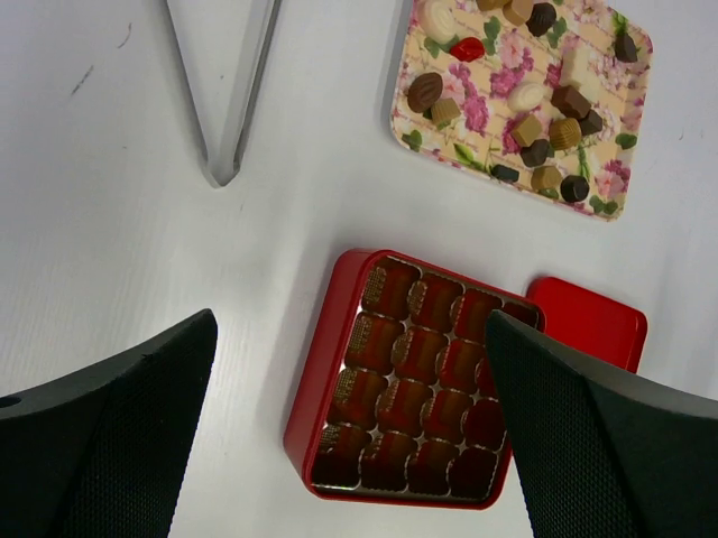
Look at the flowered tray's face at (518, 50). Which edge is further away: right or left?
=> the right edge
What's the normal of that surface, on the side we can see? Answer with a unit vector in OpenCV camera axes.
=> x=0.41, y=0.06, z=-0.91
